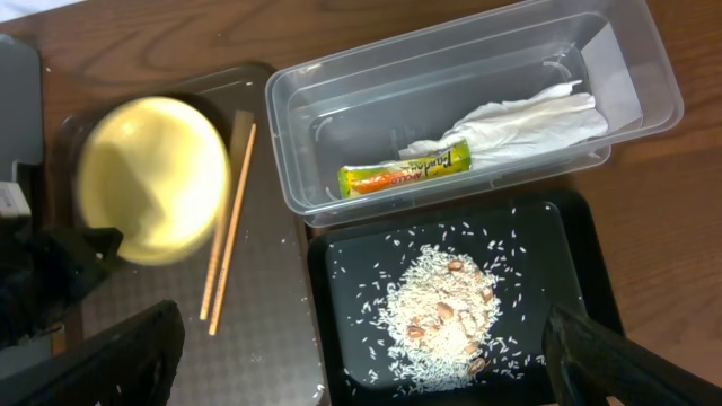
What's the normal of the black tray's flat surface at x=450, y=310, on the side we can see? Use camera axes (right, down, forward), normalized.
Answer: (-0.13, -0.15, -0.98)
